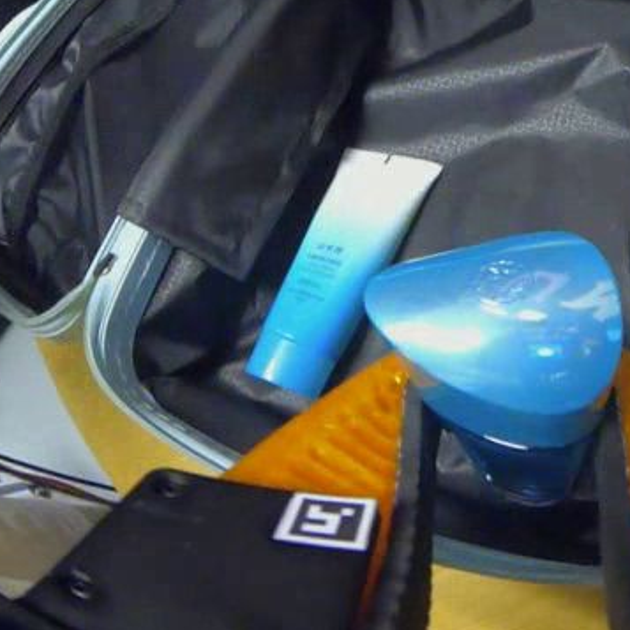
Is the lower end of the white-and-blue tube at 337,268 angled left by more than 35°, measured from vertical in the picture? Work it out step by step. Ends: lower 281,390; upper 399,146
Result: no
